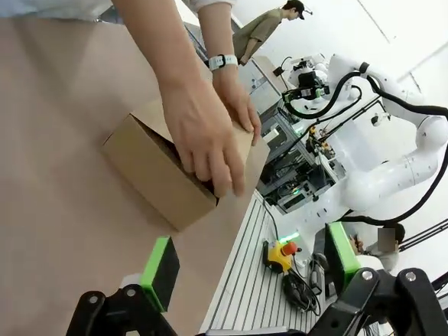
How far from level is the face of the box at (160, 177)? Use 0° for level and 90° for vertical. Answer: 90 degrees
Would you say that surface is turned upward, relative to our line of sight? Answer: no
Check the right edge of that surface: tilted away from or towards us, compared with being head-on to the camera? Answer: towards
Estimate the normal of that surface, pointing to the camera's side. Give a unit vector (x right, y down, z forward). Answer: x=-0.21, y=0.43, z=-0.88
